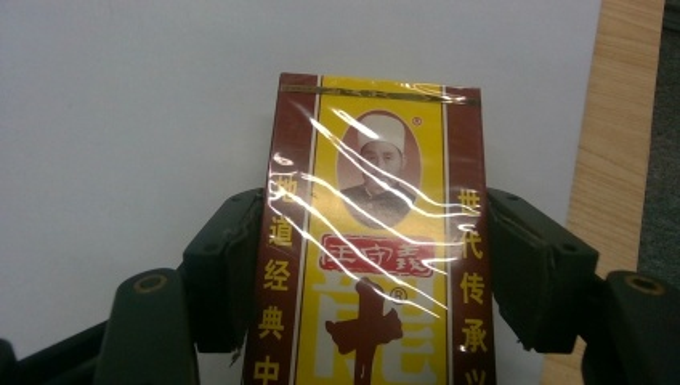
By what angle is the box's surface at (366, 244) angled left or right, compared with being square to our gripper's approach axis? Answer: right by 1 degree
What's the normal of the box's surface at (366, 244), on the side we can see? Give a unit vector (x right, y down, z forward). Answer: x=0.02, y=-0.23, z=-0.97
